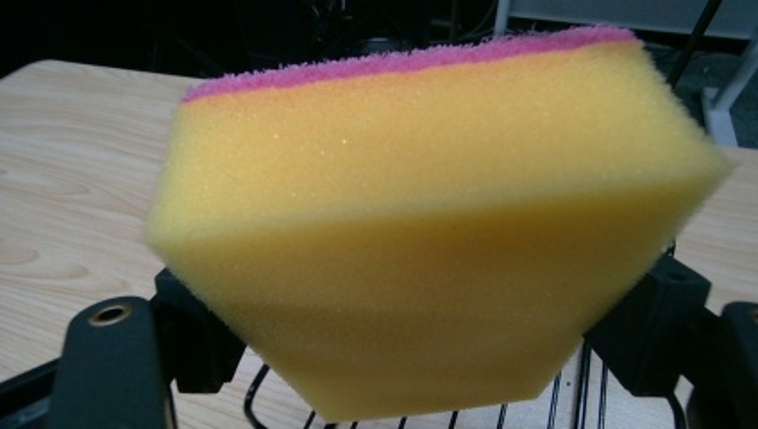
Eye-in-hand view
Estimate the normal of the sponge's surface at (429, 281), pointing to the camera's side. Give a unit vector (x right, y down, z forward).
[0.07, 0.77, -0.63]
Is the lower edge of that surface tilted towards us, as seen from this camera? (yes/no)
No.
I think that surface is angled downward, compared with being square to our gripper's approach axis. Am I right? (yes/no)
Yes.
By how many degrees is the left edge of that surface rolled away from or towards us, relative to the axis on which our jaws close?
Towards us by 4°.
